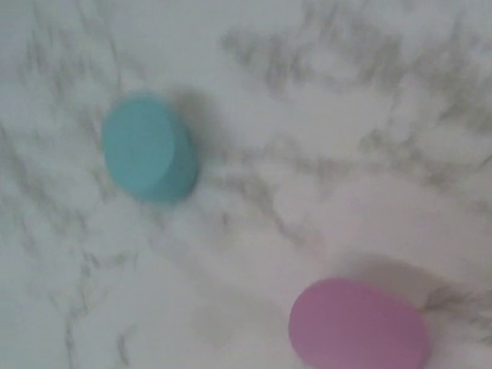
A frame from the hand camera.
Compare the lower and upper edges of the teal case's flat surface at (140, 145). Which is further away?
upper

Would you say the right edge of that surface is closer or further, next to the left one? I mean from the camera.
closer

